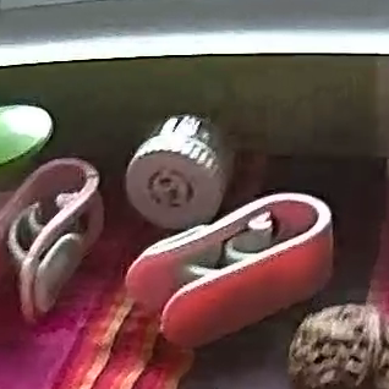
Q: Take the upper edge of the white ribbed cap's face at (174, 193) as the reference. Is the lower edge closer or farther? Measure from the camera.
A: farther
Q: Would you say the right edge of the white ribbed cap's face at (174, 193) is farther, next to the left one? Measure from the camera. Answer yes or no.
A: no
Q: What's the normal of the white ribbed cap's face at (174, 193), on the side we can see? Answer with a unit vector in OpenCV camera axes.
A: x=-0.29, y=0.54, z=-0.79
